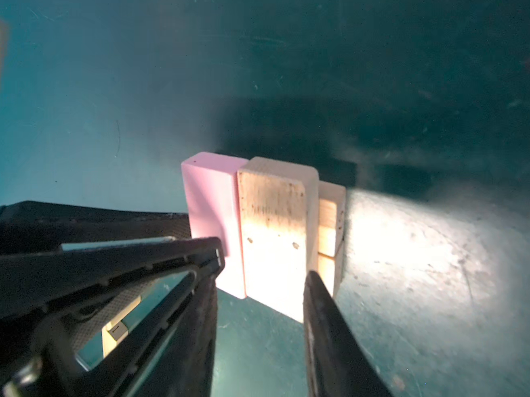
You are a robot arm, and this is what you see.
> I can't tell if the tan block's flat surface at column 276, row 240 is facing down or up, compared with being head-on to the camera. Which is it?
down
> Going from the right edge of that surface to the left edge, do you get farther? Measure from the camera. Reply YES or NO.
YES
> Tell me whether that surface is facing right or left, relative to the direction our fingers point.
left
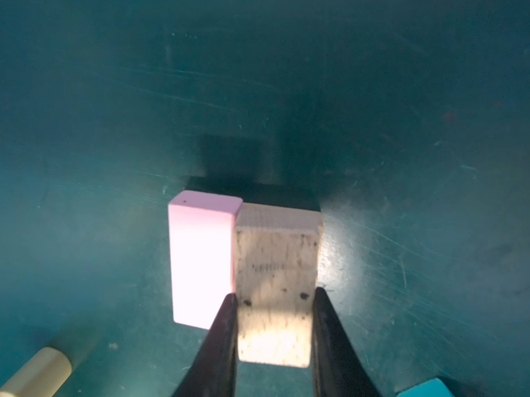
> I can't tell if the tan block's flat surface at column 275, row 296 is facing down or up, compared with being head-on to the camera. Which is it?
down
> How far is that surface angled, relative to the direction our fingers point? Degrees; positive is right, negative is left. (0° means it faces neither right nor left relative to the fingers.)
-4
